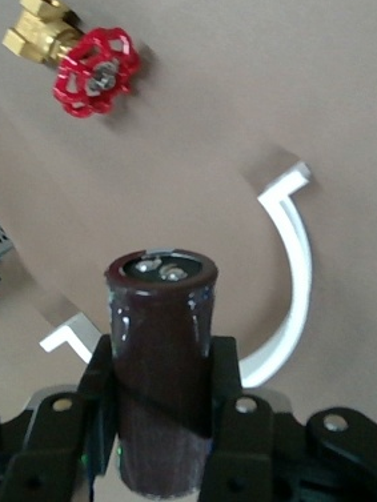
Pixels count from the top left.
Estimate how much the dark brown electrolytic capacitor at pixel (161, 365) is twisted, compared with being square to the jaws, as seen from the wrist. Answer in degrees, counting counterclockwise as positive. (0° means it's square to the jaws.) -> 0
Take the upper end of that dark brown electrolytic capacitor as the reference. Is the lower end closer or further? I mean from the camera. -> further
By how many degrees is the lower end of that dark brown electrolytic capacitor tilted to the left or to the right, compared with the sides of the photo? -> right by 2 degrees
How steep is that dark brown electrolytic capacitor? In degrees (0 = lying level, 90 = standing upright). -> 4 degrees
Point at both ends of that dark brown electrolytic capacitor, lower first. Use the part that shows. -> (165, 497) and (158, 249)
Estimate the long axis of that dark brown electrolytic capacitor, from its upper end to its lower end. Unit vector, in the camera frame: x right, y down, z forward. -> (0.02, 0.96, 0.29)
